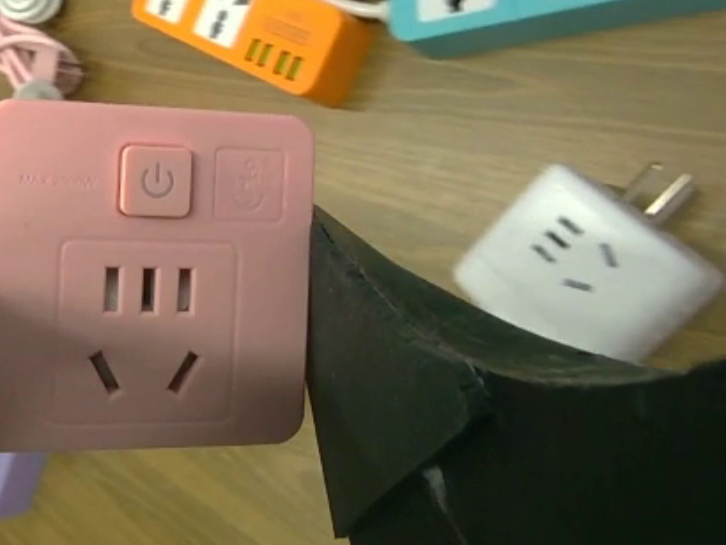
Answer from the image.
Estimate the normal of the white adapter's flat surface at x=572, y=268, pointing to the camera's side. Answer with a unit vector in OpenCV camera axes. (-0.49, -0.04, -0.87)
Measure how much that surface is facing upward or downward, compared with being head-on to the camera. 2 degrees up
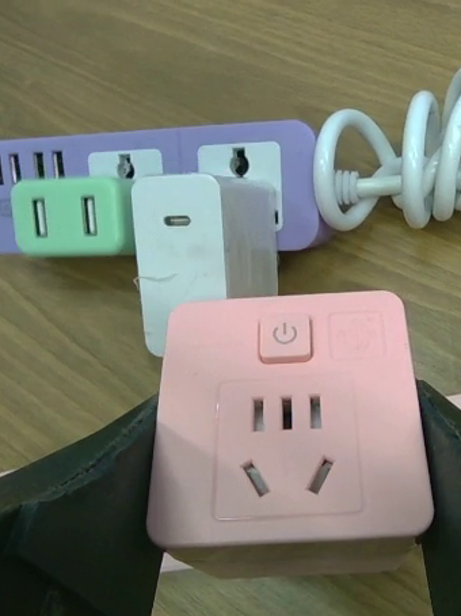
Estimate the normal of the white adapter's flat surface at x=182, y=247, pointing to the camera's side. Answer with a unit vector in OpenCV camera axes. (-0.36, 0.16, -0.92)
